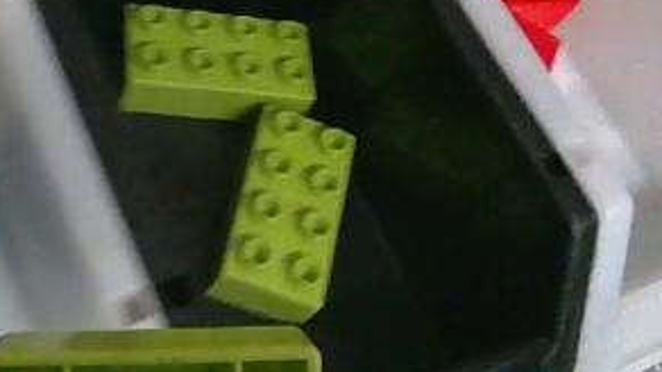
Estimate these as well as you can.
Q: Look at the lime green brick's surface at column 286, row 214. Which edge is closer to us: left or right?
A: The left edge
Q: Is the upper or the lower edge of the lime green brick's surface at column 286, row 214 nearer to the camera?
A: The lower edge
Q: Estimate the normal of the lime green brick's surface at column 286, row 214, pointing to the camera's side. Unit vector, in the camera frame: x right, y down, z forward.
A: (0.41, -0.44, -0.80)
